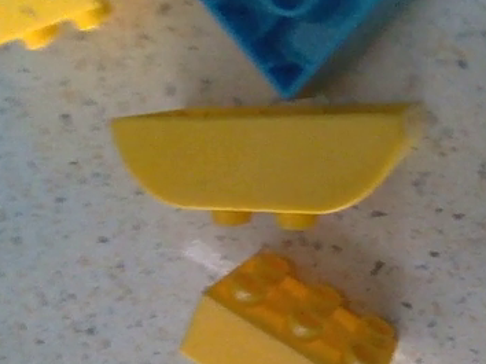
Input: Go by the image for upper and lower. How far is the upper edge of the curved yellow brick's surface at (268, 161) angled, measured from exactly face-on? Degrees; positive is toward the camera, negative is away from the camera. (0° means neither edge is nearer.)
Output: 8
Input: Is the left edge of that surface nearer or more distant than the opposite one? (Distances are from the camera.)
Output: more distant
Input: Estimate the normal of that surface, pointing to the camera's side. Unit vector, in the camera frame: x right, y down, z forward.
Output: [-0.41, 0.17, -0.89]
